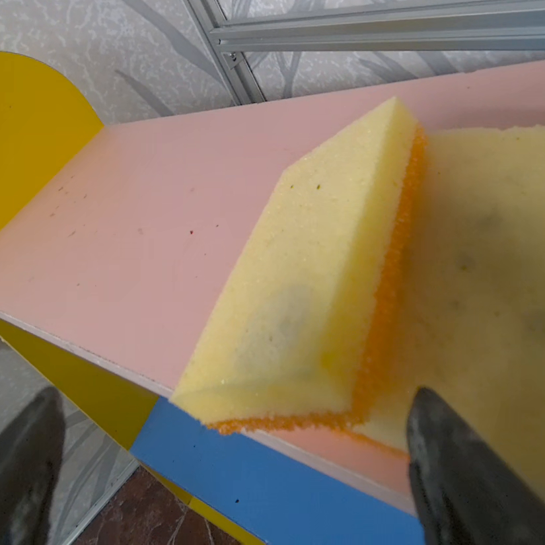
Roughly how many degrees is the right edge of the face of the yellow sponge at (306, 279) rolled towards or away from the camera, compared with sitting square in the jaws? 45 deg towards
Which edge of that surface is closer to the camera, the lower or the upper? lower
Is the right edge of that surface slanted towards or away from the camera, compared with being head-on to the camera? towards
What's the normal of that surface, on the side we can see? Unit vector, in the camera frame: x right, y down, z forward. x=-0.68, y=-0.58, z=-0.45
